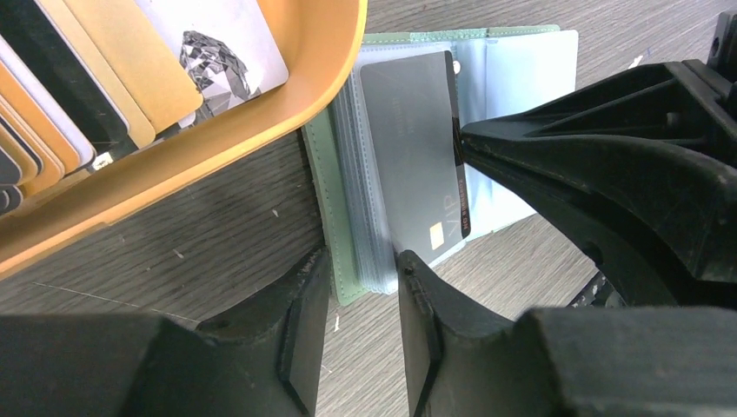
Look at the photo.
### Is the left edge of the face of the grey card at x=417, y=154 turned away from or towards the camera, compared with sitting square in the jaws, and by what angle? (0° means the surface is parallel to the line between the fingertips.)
Towards the camera by 40°

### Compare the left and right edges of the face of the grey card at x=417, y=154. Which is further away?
The right edge

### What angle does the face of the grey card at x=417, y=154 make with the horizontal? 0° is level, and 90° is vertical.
4°

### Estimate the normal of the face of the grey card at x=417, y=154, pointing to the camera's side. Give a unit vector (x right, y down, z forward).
(0.64, 0.14, -0.76)

